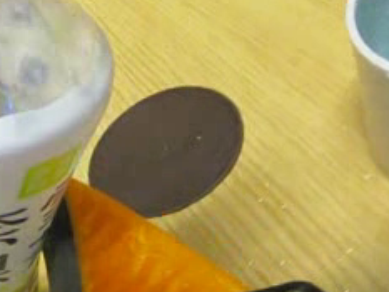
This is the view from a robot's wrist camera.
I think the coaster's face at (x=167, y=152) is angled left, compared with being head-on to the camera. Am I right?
yes
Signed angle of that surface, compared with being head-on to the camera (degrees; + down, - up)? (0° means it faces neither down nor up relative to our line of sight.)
-26
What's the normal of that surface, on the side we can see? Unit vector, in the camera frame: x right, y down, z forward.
x=-0.33, y=-0.42, z=-0.85
